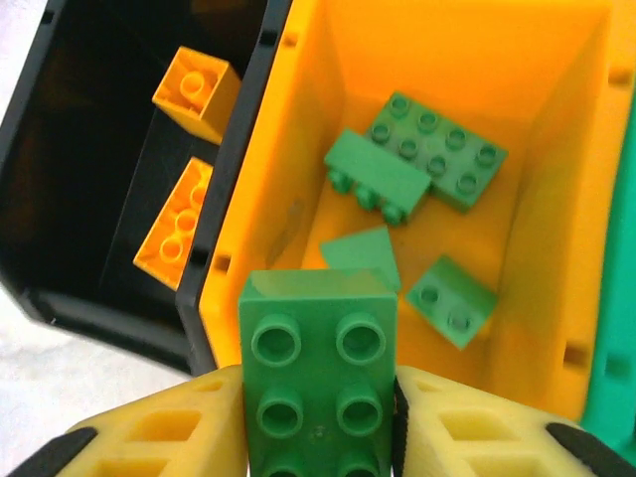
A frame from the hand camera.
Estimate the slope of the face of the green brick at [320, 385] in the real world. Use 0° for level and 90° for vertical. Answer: 23 deg
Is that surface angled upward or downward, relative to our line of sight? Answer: down
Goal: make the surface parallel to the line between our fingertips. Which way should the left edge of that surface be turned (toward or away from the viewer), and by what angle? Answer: turn it away from the viewer by 1 deg
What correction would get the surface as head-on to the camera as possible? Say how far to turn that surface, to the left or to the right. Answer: turn it left by 1 deg
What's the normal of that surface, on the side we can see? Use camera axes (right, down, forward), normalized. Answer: (0.01, 0.14, -0.99)
